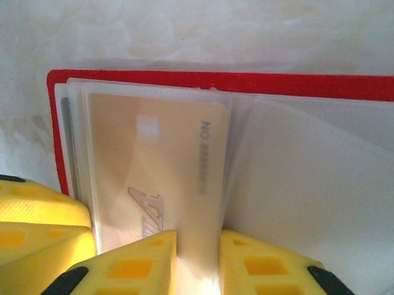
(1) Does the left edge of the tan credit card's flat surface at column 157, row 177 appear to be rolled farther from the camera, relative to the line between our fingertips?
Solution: yes
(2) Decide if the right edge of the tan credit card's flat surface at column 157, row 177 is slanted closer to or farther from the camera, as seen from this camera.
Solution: closer
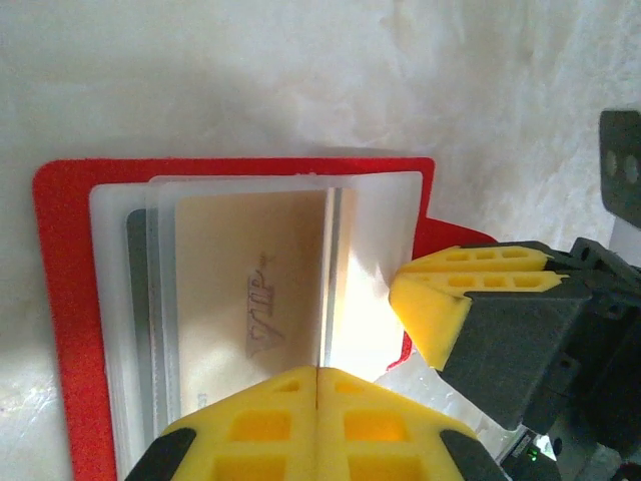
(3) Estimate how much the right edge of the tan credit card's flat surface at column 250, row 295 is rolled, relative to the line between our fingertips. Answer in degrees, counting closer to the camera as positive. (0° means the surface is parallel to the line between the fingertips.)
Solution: -44
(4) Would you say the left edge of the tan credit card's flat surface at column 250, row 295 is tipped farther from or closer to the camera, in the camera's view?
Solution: closer
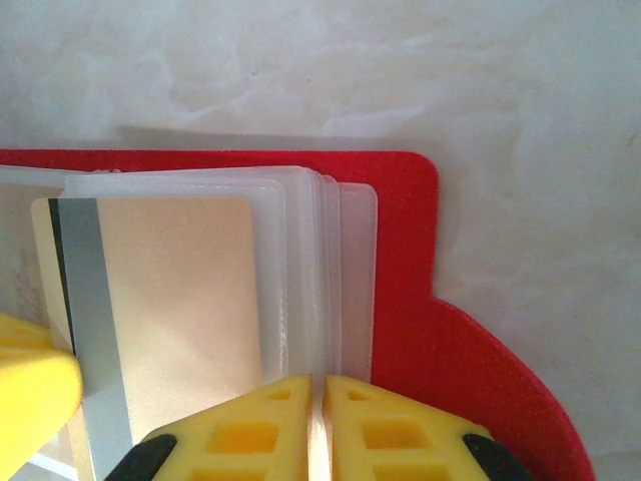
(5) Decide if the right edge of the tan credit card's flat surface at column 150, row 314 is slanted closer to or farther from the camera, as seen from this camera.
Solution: closer
